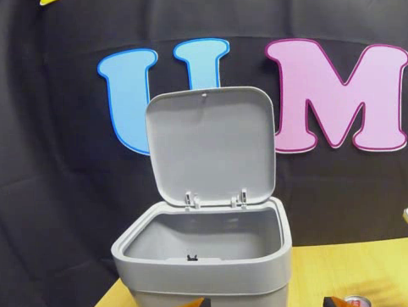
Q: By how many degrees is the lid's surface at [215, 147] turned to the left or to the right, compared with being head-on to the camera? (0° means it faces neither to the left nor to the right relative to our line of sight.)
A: left by 4 degrees
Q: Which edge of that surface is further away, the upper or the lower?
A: lower
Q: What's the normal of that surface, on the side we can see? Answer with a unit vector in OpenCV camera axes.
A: (-0.10, 0.22, -0.97)
